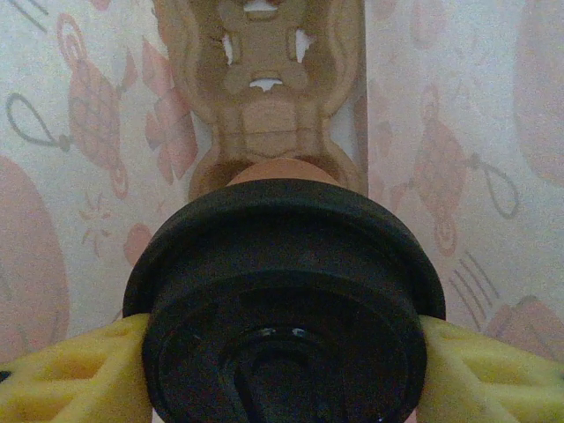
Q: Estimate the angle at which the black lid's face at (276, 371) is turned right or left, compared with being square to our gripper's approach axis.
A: right by 2°
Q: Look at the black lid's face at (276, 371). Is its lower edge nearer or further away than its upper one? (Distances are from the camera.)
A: further away
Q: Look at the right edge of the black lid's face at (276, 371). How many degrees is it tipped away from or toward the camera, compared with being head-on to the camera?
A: away from the camera by 1°
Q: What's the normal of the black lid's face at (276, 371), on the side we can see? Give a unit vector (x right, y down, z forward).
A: [0.02, 0.38, -0.93]
